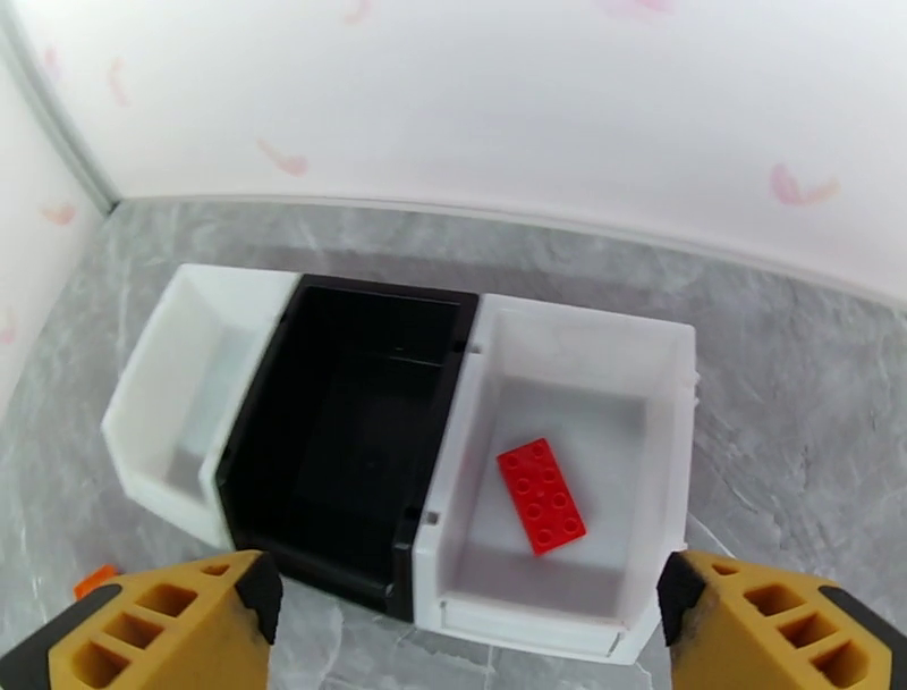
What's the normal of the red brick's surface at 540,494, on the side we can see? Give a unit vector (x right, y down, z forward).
x=-0.19, y=-0.50, z=-0.85

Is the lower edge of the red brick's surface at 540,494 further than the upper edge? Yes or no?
No.

